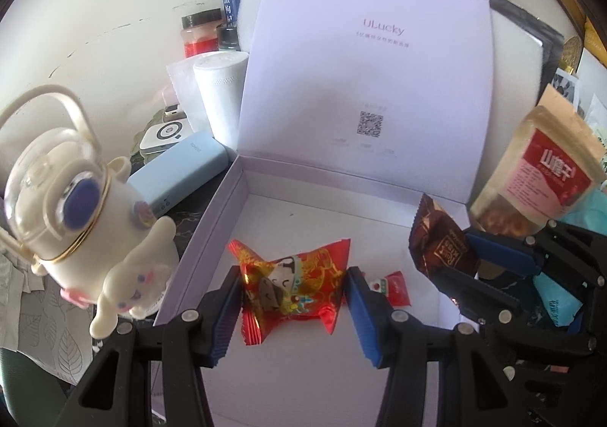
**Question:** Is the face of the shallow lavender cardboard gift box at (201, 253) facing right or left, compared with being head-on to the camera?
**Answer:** right

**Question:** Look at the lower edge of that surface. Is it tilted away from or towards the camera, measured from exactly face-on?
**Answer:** away from the camera

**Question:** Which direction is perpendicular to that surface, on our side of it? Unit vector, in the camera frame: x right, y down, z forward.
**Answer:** x=0.97, y=0.17, z=-0.17

